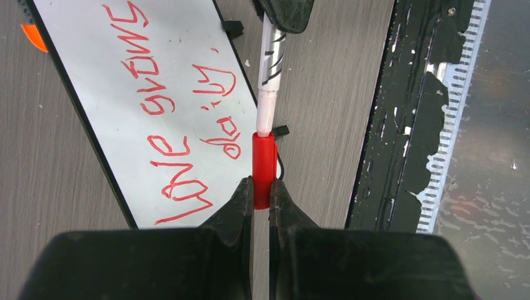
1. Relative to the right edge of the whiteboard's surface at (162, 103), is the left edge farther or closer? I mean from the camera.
closer
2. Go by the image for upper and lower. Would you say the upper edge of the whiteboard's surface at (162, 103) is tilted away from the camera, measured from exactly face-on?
yes
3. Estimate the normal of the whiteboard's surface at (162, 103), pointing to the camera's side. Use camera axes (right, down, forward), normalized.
(0.68, -0.22, -0.70)
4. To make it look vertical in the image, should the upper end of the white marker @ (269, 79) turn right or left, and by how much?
turn it 6° left
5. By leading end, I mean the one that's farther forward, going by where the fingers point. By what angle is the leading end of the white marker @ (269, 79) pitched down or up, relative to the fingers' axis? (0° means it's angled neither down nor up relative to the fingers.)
70° up
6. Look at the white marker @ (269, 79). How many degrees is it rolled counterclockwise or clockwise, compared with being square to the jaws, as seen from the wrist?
6° clockwise
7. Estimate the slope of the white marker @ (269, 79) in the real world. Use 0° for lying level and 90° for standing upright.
25°
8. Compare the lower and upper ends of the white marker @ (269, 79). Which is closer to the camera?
the upper end
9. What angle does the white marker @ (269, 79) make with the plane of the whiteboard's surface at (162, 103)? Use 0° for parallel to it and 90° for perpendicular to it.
37°
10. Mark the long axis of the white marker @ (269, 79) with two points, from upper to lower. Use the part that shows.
(276, 15) and (263, 136)
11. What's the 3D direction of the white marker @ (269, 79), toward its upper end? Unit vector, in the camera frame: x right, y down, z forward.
(0.10, -0.86, -0.49)
